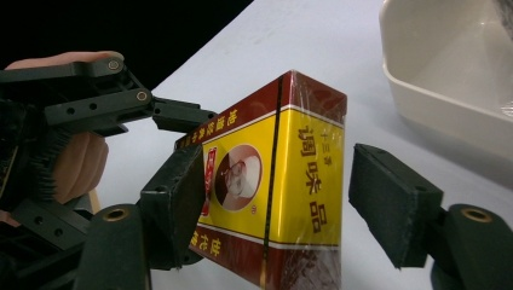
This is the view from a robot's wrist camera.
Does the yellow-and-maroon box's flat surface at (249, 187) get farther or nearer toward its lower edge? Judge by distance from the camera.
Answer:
Nearer
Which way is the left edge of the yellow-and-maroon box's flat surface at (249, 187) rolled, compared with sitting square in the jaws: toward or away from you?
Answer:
Away
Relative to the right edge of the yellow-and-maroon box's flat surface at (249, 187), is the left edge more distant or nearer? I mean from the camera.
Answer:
More distant
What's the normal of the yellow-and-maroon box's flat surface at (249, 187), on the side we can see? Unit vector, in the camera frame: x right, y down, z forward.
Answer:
[-0.85, -0.20, -0.49]
